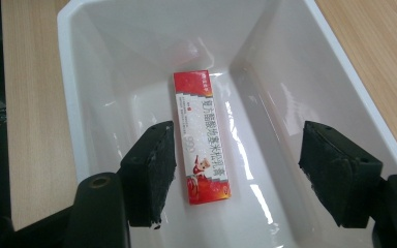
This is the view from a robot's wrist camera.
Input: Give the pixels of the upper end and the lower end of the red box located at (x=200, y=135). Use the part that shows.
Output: (x=190, y=70) and (x=211, y=201)
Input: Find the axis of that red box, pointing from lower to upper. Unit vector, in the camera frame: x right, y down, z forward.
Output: [-0.15, -0.94, 0.31]
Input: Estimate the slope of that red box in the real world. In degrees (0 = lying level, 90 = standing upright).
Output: 0 degrees.
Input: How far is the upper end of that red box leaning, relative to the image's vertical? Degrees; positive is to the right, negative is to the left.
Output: -9
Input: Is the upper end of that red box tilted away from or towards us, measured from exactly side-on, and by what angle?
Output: Away from us by 17 degrees.
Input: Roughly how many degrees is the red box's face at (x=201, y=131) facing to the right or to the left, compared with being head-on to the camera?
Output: To the right by 2 degrees.
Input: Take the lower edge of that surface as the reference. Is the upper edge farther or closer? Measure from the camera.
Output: Farther.
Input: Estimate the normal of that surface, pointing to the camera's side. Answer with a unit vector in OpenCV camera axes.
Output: [0.02, -0.32, -0.95]
